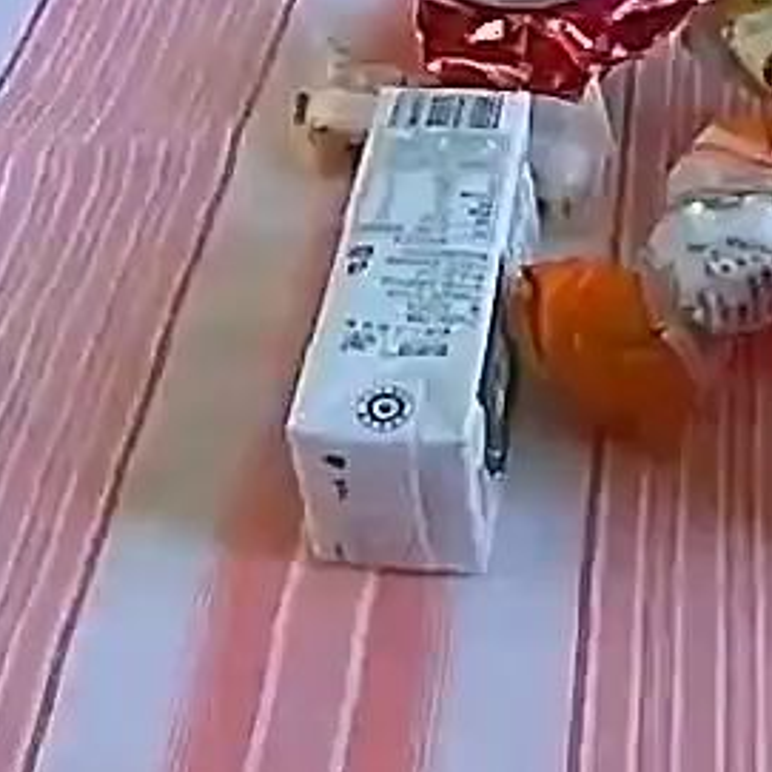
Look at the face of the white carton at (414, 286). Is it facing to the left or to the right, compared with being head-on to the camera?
Left.
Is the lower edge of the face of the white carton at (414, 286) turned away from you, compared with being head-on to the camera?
No.
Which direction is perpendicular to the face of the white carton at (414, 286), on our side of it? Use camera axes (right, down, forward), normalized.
x=-0.12, y=-0.66, z=-0.74
